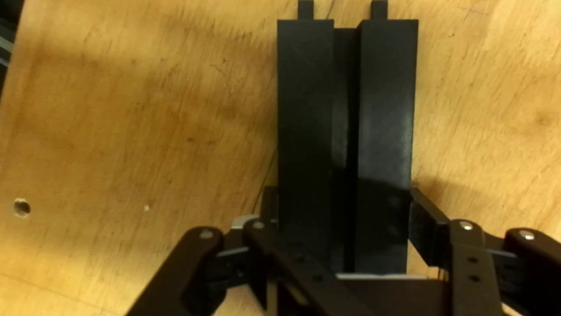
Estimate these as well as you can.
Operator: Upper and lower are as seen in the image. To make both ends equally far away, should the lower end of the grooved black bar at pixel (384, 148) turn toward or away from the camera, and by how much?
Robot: Turn it toward the camera by 7°
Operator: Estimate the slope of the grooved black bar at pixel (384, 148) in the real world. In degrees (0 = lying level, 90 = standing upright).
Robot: 0°
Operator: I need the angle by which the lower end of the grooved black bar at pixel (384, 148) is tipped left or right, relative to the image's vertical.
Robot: Left by 1°
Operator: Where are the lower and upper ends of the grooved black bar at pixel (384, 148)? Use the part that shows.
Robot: (382, 274) and (387, 18)
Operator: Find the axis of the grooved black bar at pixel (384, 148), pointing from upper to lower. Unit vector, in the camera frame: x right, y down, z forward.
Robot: (0.03, 0.99, 0.13)
